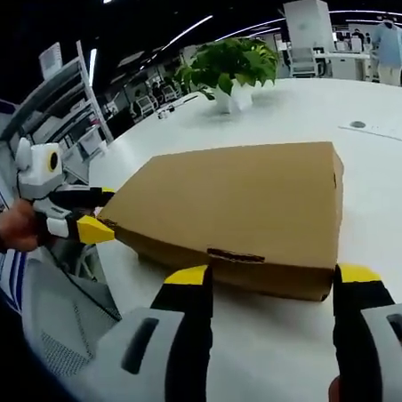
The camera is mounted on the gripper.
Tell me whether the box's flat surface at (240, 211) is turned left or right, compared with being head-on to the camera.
Left.
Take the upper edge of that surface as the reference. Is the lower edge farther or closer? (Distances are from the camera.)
Closer.
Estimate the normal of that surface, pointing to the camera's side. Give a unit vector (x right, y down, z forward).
(-0.42, -0.70, -0.57)
